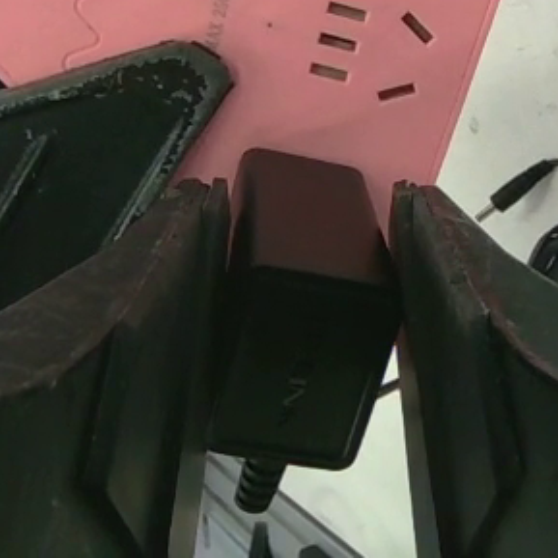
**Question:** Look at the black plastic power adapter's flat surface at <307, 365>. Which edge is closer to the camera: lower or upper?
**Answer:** Upper.

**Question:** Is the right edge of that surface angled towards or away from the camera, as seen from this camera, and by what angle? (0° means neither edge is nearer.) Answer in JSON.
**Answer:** {"direction": "away", "degrees": 3}

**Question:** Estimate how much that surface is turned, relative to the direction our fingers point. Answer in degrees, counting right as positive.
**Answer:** 4

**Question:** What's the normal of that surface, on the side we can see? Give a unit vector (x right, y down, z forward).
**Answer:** [0.02, 0.47, -0.88]

